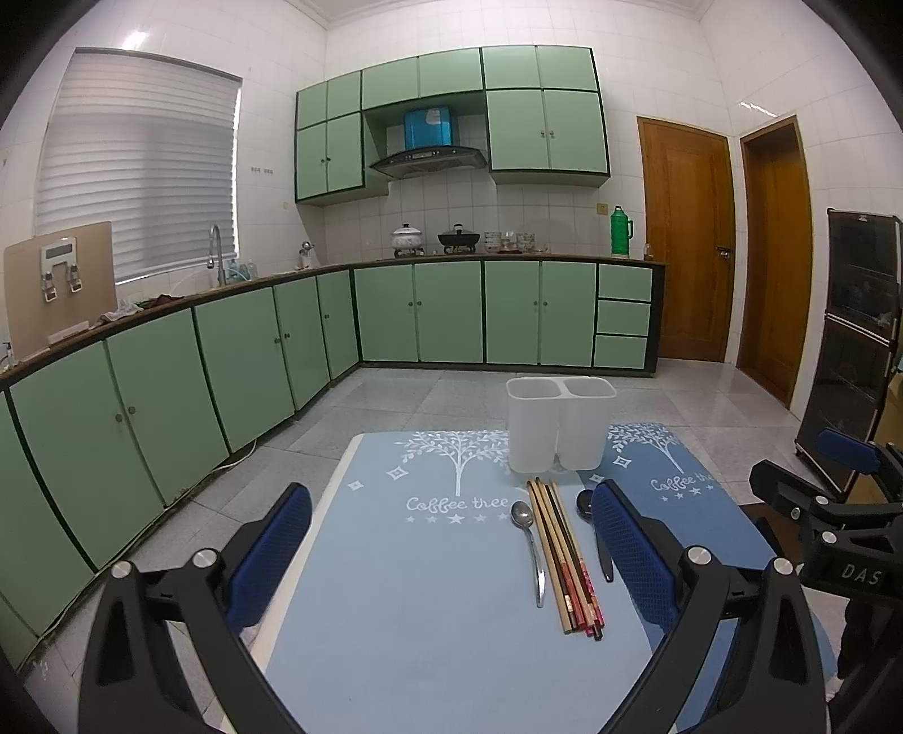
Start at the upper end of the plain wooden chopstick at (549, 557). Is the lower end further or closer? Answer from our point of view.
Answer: closer
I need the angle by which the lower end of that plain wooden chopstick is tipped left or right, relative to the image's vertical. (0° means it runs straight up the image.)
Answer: right by 14°
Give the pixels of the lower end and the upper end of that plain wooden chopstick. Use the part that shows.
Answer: (568, 632) and (528, 481)
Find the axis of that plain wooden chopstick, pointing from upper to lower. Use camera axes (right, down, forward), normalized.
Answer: [-0.01, 0.33, -0.95]
